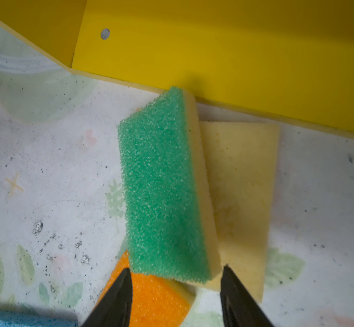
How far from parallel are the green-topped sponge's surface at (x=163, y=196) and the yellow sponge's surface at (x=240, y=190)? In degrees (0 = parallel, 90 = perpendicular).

23 degrees.

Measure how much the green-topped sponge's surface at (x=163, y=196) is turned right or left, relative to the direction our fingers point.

Left by 39 degrees.

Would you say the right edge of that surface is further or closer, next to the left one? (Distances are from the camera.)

Closer.

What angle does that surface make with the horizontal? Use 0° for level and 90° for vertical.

18 degrees.

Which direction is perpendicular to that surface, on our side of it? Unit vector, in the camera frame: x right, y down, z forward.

(-0.56, -0.09, -0.83)

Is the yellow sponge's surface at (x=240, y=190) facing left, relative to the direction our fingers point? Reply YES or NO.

YES

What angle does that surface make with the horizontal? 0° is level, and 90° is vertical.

5 degrees.

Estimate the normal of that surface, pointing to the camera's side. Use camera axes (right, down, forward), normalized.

(-0.19, -0.07, -0.98)

